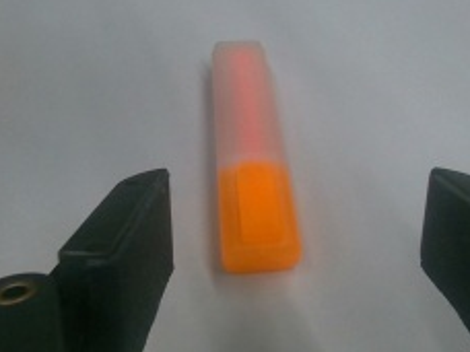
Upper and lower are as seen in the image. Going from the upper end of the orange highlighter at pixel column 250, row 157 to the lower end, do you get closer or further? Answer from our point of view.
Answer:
closer
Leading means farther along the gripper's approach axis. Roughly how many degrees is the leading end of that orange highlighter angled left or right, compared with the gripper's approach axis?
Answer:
left by 7 deg
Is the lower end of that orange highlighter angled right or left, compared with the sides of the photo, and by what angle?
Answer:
right by 8 deg
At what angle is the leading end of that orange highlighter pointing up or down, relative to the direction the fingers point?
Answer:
up by 34 deg
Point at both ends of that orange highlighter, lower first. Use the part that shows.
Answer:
column 265, row 270 and column 234, row 42
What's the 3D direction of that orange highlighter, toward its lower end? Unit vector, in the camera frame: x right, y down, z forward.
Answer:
(0.08, 0.79, -0.60)
